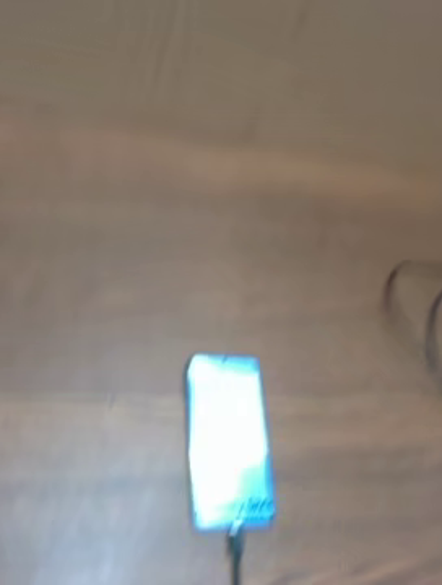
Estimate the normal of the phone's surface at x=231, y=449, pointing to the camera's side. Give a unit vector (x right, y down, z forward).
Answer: [0.32, -0.45, -0.83]
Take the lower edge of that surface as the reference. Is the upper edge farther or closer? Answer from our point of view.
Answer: Farther
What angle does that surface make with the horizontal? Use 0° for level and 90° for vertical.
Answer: 2 degrees
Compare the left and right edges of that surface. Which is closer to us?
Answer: The left edge
